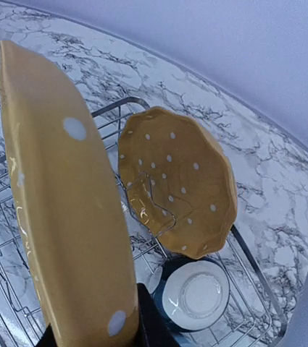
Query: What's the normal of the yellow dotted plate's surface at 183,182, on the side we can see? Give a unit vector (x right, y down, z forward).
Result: (-0.72, 0.33, -0.60)
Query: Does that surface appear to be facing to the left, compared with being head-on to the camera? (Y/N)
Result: Y
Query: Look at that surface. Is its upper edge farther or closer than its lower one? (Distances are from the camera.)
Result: Closer
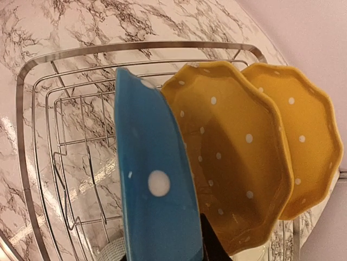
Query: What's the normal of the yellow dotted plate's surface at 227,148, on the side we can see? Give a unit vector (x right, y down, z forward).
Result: (-0.85, 0.13, -0.51)
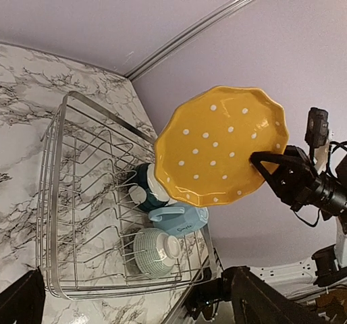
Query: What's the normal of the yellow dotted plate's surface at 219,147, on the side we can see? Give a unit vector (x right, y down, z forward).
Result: (0.19, 0.57, -0.80)
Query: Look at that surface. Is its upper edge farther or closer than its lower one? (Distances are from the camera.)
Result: Closer
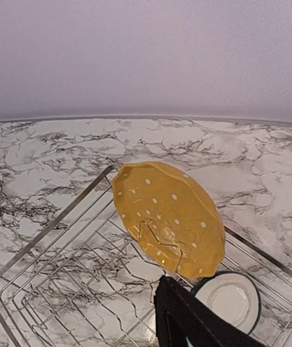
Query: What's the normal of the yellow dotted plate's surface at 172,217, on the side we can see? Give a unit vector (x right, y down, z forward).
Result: (-0.64, 0.49, -0.59)
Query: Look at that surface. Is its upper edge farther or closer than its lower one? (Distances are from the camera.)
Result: Closer
